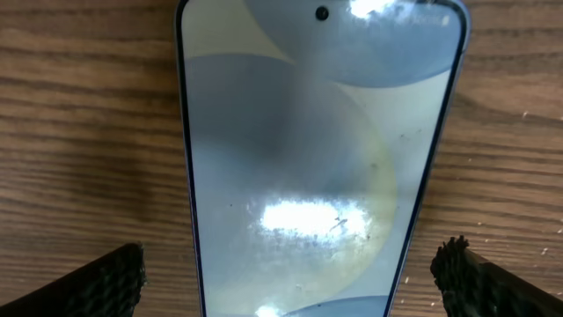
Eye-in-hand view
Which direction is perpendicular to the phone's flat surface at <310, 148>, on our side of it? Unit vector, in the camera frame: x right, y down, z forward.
x=-0.02, y=0.40, z=-0.92
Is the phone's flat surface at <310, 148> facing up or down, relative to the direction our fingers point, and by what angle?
up by 2 degrees
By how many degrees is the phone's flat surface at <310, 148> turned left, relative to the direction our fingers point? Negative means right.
1
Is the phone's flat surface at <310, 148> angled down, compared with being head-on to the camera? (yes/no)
yes
